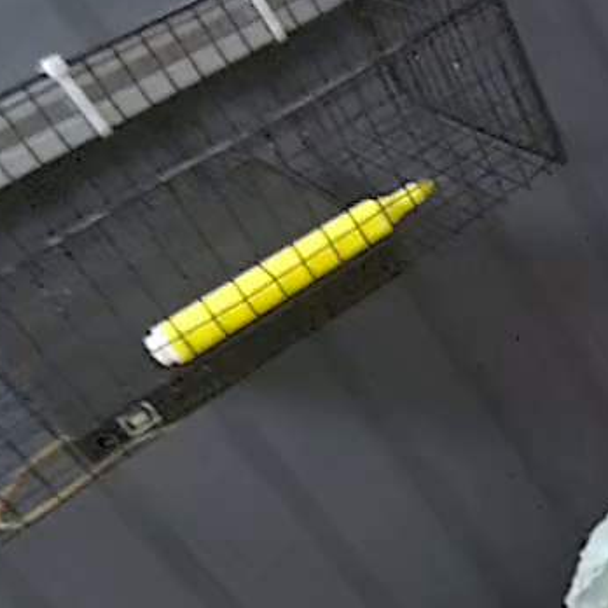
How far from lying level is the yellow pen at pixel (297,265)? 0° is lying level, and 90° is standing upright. 2°
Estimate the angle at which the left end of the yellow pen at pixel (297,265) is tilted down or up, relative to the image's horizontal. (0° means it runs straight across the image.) 32° down
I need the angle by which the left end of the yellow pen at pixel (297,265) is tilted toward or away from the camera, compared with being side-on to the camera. 12° toward the camera
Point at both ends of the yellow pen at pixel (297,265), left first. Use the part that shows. (151,356) and (430,183)
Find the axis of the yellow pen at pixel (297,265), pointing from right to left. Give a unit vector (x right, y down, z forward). [-0.81, 0.56, -0.19]
